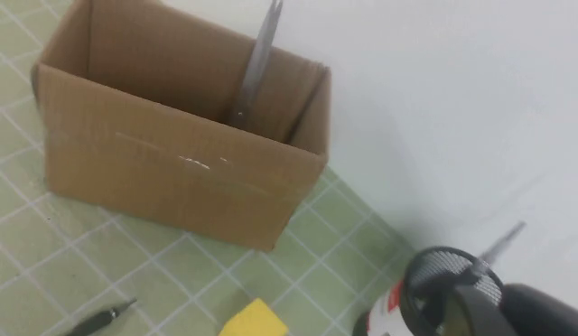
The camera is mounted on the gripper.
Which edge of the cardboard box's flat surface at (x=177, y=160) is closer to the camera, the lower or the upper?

Upper.

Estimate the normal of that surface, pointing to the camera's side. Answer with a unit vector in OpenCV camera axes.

[-0.13, 0.74, -0.66]

